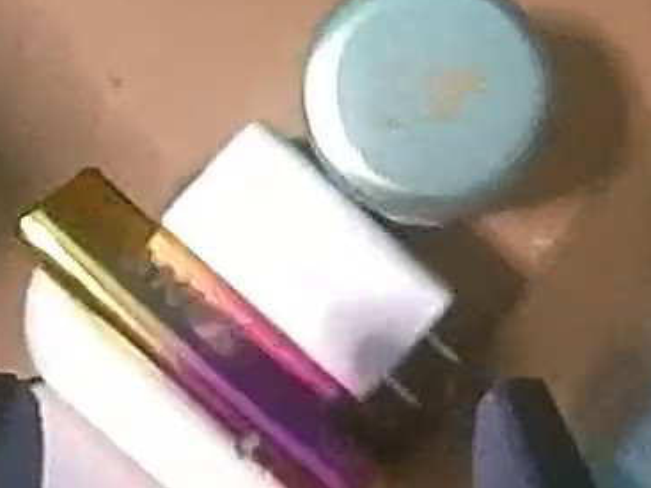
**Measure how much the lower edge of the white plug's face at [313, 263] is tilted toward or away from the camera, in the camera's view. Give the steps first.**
Normal (right, down, forward): (-0.02, 0.05, -1.00)
Result: 4 deg away

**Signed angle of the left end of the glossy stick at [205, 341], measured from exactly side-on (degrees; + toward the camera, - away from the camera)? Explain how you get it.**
Ends: left [44, 193]; right [369, 484]
Axis, right to left (right, down, forward): (-0.75, -0.66, 0.01)
Result: -2

